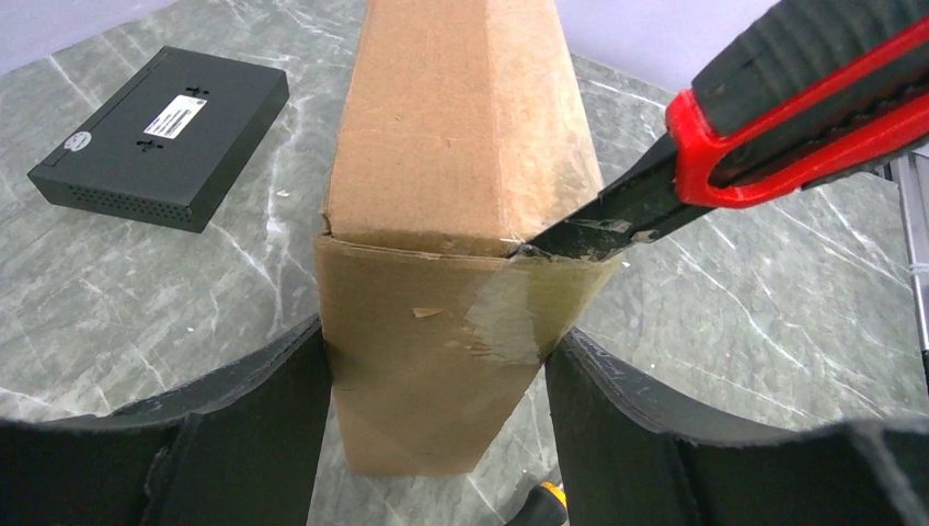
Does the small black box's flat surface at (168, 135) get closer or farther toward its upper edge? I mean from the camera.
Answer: farther
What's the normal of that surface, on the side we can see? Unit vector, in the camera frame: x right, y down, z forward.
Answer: (0.15, -0.59, -0.79)
